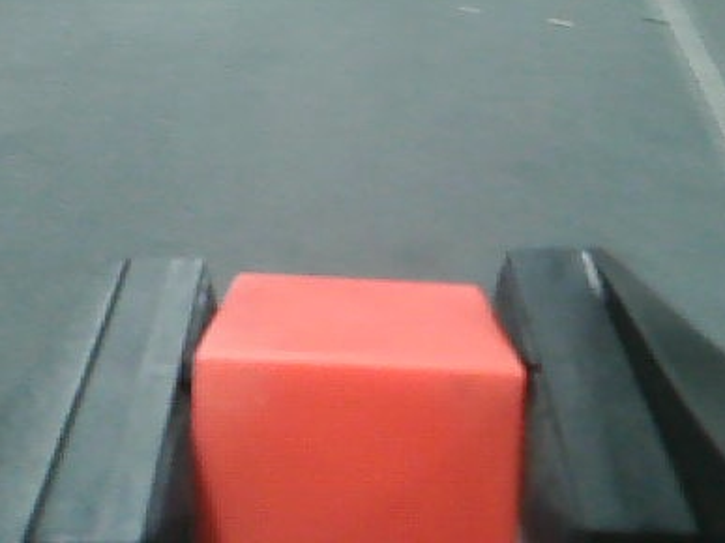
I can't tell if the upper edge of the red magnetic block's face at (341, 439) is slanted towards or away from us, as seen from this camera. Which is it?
towards

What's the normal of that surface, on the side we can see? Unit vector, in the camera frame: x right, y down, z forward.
(0.01, 0.27, -0.96)

